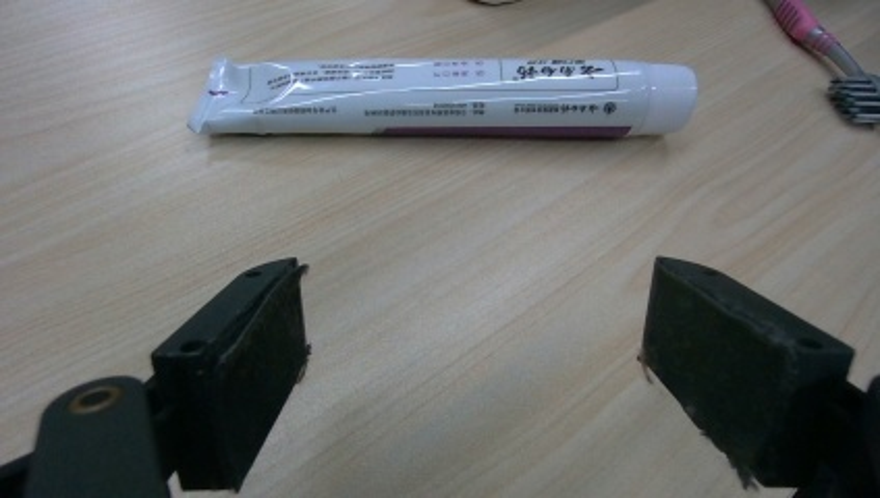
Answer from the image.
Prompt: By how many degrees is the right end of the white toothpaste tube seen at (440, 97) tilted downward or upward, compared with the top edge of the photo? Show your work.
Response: Ends: right (696, 98); left (182, 97)
Result: 0°

